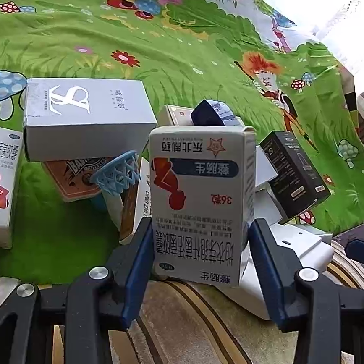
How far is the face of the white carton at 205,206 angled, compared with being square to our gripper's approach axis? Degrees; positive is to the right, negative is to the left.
-14
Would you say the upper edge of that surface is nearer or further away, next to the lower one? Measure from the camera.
nearer
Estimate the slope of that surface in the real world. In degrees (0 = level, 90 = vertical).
64 deg
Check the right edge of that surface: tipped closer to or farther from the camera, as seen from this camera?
closer to the camera
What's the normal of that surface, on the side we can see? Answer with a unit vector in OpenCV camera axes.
(-0.29, 0.21, -0.93)
